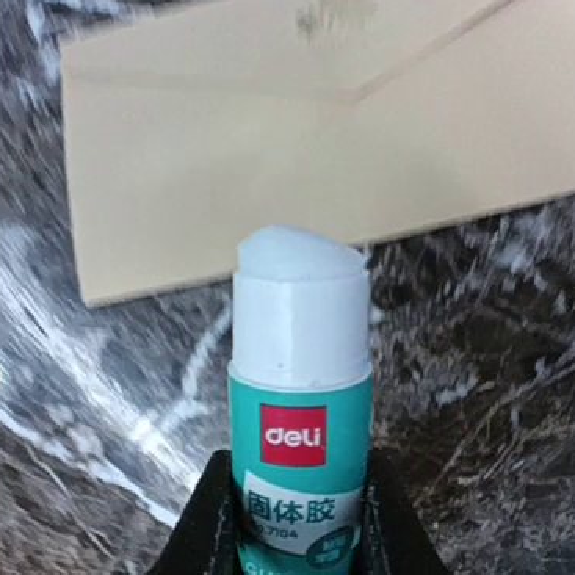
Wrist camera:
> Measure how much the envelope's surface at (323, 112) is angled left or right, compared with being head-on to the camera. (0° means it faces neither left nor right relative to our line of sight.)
2° left
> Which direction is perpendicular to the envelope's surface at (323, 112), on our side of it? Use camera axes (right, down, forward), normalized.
x=-0.09, y=-0.07, z=-0.99
